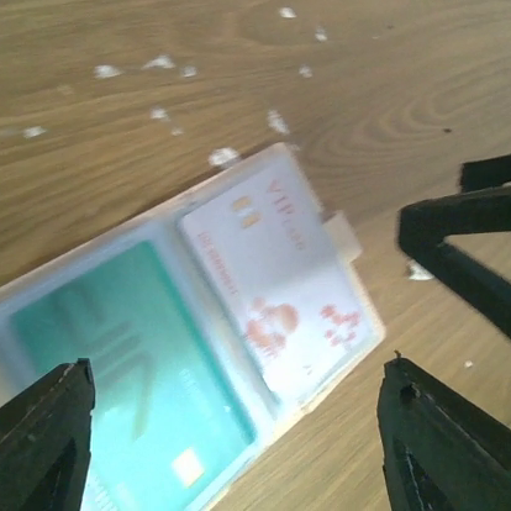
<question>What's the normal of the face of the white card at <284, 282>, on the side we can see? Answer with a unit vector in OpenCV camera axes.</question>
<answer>x=0.50, y=-0.07, z=-0.86</answer>
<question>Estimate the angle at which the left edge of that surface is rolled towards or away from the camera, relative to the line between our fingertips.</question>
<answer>28 degrees towards</answer>
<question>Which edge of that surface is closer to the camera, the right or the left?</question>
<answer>left</answer>
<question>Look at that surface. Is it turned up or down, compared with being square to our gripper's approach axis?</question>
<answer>up</answer>
